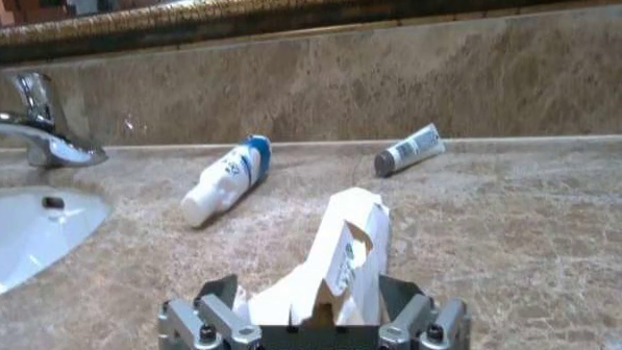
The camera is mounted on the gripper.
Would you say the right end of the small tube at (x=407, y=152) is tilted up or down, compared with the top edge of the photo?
Up.
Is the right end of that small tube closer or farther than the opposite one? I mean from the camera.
Farther.
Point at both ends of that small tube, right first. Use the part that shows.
(x=441, y=135) and (x=374, y=169)
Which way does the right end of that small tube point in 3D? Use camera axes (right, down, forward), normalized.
[0.79, -0.27, 0.55]
